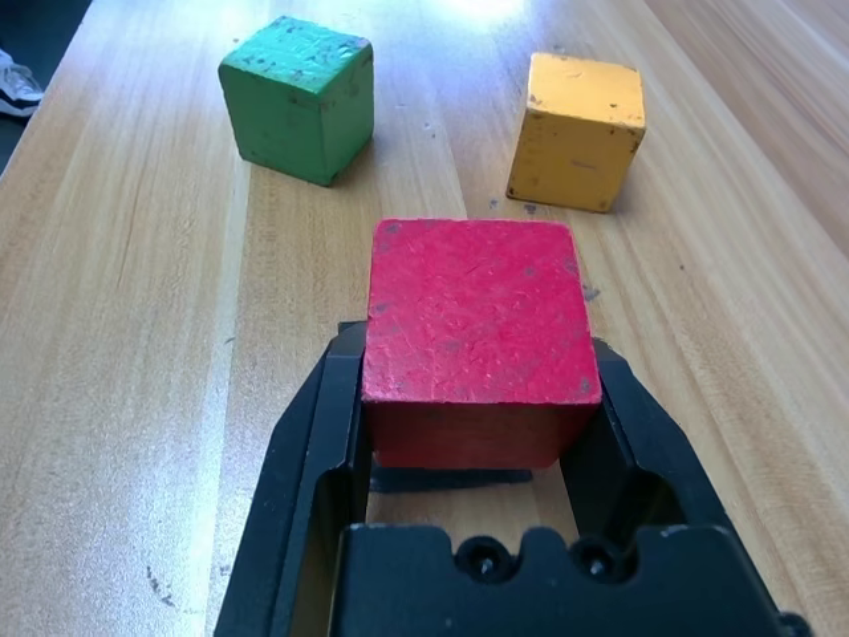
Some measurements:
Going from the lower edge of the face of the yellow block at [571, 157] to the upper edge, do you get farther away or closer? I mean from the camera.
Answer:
closer
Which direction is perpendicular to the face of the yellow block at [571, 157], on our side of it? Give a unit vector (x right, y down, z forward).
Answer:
[-0.16, 0.78, -0.60]
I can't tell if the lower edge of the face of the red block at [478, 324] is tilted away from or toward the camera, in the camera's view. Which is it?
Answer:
toward the camera
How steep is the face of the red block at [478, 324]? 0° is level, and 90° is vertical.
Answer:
5°
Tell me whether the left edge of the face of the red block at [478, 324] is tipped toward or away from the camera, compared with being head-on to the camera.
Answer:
toward the camera
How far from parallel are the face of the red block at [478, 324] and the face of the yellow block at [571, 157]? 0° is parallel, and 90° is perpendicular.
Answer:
84°
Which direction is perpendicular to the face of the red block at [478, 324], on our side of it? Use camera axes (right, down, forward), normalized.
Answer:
[0.09, -0.50, -0.86]
